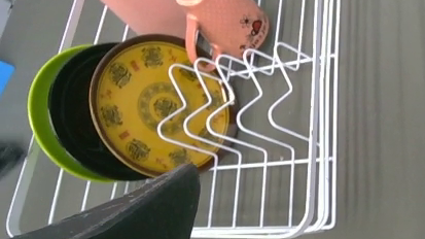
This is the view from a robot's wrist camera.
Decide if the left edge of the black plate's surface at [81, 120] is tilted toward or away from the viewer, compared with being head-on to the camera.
toward the viewer
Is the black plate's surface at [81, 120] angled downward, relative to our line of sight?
no
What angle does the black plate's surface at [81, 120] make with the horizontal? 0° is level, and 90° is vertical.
64 deg
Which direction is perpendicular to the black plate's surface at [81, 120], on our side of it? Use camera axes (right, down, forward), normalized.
(0.46, -0.21, -0.86)
